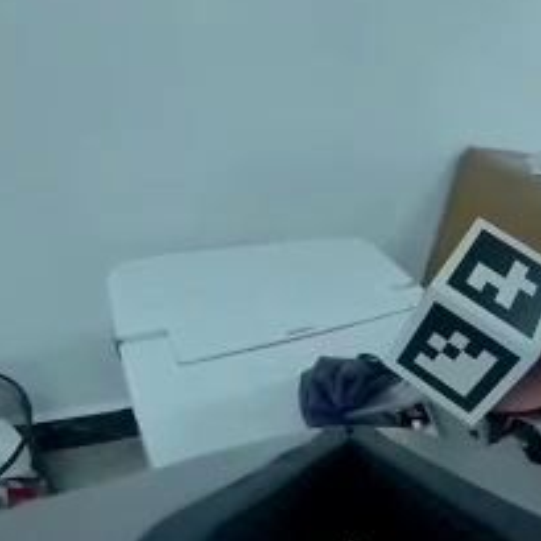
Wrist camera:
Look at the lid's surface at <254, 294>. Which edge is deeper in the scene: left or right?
right

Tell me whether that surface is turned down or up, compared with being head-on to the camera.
up

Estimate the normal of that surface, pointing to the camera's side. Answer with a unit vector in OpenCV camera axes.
[0.14, -0.83, -0.55]

